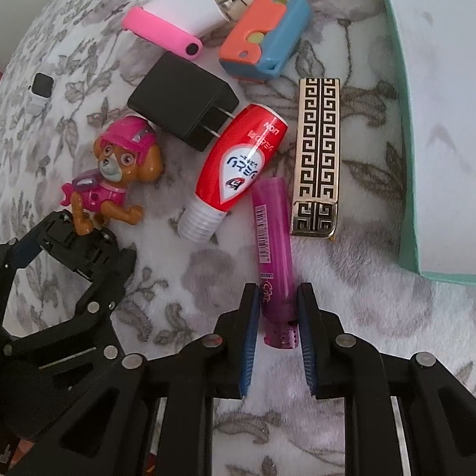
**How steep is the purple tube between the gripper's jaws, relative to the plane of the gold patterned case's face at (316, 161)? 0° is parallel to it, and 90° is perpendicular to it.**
4 deg

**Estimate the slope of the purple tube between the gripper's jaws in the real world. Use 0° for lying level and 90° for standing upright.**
4 deg

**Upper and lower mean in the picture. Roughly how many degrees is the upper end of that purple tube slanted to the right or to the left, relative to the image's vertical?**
6 deg left

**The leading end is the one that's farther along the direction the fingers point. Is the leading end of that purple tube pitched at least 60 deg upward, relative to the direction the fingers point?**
Yes

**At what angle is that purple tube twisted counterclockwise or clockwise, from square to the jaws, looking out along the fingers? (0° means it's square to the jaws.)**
7 deg CCW

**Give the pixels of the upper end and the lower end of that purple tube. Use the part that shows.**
(265, 178) and (284, 349)

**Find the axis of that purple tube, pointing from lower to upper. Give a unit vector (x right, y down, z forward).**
x=-0.11, y=-0.99, z=-0.02

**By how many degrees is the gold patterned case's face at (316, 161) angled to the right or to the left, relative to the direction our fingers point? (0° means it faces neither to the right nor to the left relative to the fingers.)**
11 deg left

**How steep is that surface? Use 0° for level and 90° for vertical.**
2 deg

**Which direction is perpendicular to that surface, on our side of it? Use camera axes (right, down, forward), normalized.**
x=-0.31, y=-0.01, z=-0.95

